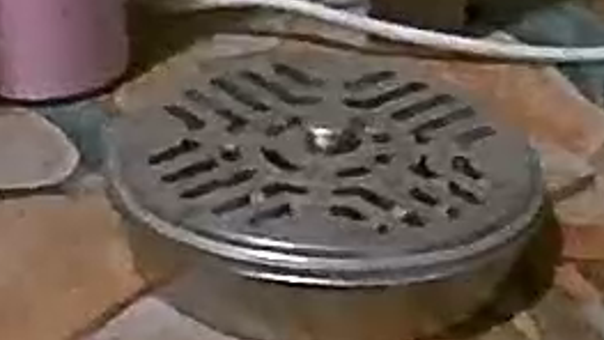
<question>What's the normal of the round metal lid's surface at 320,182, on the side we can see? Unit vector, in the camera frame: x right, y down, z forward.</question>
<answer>[0.02, -0.85, -0.53]</answer>
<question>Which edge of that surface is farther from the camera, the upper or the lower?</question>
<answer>upper</answer>
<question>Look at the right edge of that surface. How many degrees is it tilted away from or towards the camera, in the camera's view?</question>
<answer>away by 3°</answer>
